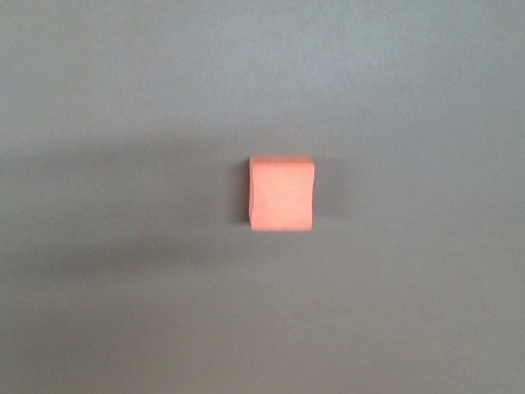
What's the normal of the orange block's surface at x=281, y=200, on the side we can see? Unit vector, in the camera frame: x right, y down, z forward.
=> [0.03, 0.17, -0.98]
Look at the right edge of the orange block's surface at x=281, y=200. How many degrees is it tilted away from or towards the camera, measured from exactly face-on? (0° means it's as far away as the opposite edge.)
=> 4 degrees away
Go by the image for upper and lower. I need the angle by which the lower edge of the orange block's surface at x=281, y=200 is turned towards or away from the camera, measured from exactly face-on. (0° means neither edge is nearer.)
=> 10 degrees away
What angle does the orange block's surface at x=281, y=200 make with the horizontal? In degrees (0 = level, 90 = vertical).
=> 3 degrees
